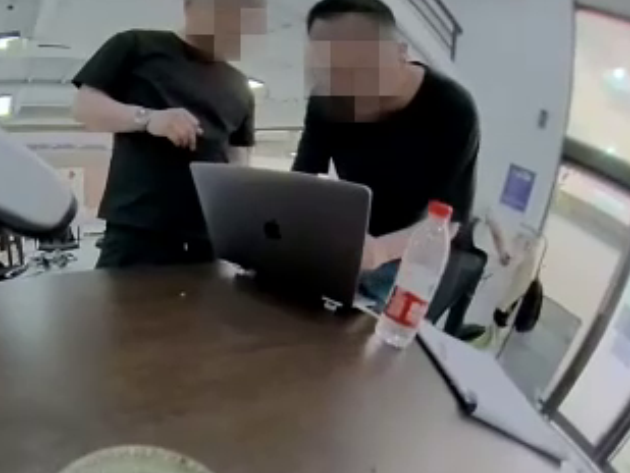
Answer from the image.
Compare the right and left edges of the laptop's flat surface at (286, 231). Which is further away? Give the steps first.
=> Normal (right, down, forward): [-0.45, 0.49, -0.75]
Result: the left edge
